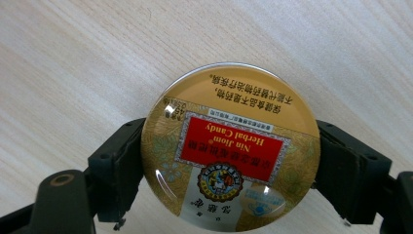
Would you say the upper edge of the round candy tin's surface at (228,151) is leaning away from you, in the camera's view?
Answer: No.
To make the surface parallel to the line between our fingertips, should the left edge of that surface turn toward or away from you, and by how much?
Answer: Turn it toward me by 3 degrees.
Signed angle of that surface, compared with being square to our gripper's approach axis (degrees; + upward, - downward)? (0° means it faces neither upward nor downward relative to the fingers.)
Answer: 6
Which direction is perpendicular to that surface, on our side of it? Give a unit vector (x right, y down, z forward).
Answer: [-0.05, 0.21, -0.98]
